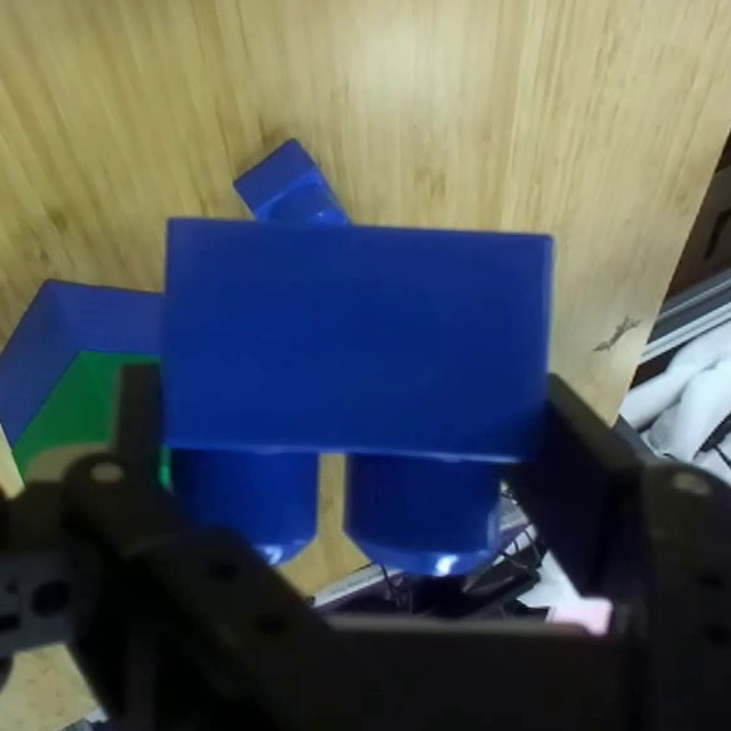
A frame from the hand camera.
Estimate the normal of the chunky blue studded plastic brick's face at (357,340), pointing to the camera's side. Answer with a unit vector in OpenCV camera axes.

x=0.21, y=0.01, z=-0.98

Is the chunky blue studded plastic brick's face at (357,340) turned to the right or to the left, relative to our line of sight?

right

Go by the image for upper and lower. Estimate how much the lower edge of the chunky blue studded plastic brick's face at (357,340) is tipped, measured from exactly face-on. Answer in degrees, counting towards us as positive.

1

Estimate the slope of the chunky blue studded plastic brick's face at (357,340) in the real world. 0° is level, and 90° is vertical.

57 degrees

